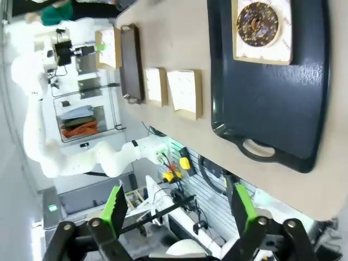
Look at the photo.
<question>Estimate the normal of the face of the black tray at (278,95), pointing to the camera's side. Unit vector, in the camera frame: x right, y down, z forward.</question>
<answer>x=-0.84, y=0.24, z=-0.49</answer>
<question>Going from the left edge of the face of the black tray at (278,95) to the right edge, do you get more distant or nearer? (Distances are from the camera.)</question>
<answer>Nearer</answer>
